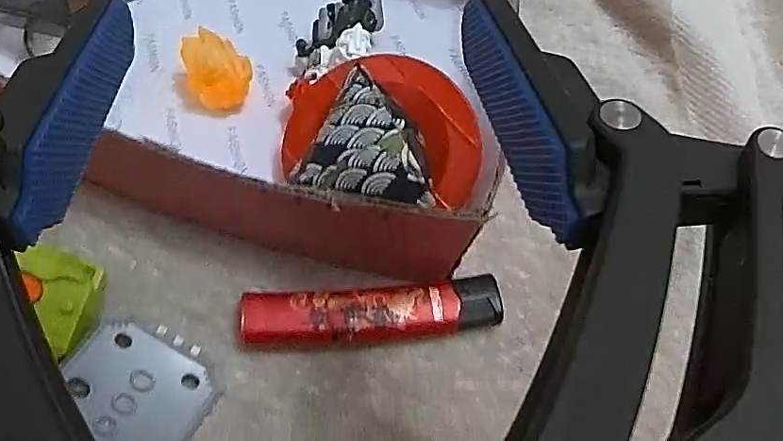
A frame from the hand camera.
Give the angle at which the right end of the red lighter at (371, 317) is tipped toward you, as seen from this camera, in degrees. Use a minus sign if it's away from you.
-8
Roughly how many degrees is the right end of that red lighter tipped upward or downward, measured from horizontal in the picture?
up by 6°
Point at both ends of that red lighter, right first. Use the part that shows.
(502, 297) and (238, 322)
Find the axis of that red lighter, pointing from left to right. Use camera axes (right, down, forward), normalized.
x=0.98, y=-0.09, z=0.17
